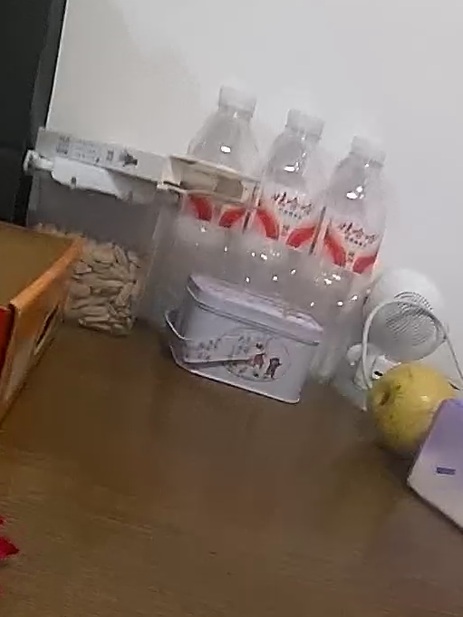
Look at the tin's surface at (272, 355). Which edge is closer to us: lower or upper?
Upper
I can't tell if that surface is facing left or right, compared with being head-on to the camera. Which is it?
Right
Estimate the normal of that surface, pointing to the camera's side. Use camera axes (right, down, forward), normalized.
(0.24, 0.19, -0.95)
